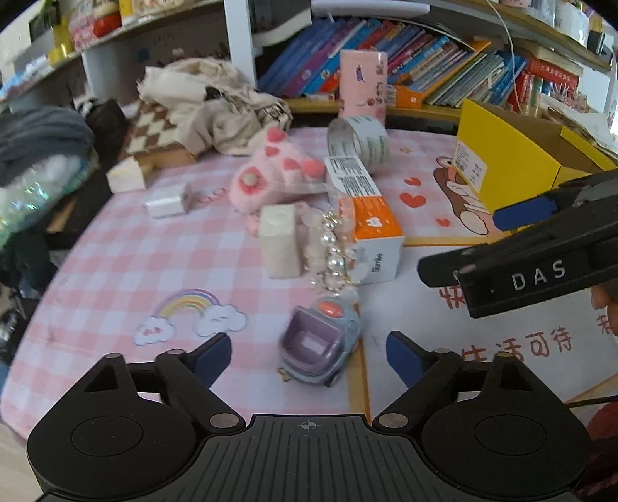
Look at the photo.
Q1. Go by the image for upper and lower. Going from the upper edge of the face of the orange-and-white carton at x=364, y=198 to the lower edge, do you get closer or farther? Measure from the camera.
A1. Closer

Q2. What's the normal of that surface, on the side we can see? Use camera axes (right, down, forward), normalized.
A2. x=-0.03, y=-0.74, z=-0.67

